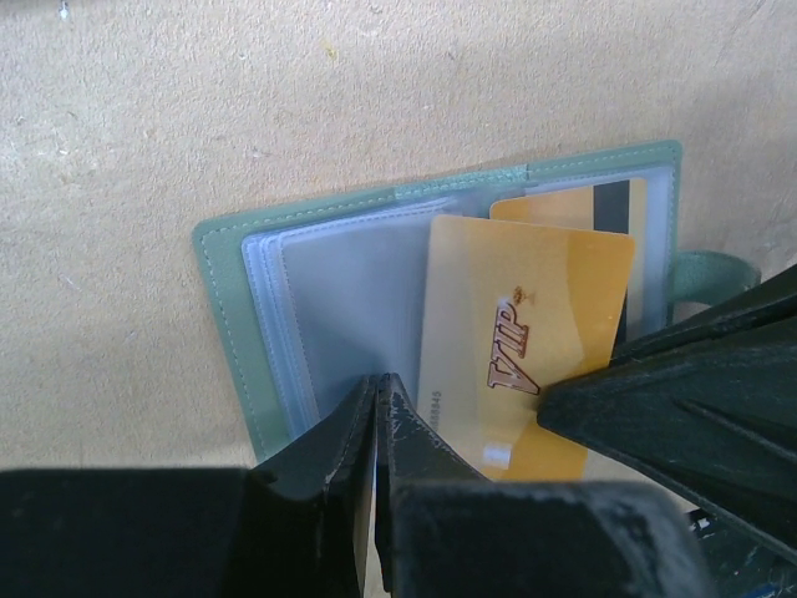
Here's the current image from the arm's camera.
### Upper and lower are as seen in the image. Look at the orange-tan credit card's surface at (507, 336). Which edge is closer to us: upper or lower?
The upper edge

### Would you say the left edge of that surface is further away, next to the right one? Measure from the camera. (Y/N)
Y

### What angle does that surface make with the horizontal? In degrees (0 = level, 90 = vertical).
41°

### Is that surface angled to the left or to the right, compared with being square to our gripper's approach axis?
Left

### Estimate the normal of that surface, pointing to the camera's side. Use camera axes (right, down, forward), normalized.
[-0.42, 0.19, -0.89]

